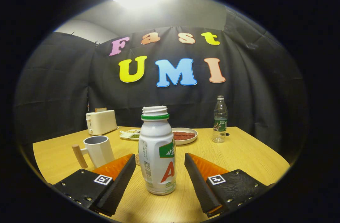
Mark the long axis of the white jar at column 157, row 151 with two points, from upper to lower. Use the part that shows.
column 154, row 106 and column 161, row 194
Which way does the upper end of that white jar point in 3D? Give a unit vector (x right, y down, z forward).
(-0.05, -1.00, 0.03)
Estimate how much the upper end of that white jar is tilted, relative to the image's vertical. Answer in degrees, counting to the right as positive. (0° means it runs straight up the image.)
-5
